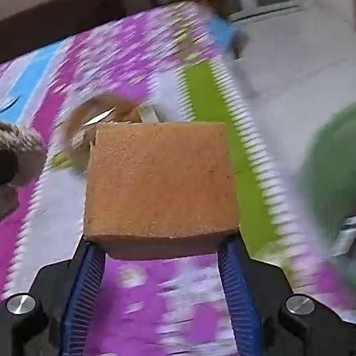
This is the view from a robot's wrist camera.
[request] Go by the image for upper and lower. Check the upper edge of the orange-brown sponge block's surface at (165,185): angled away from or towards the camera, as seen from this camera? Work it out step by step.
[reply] Normal (right, down, forward): (0.07, -0.46, -0.89)
Result: away from the camera
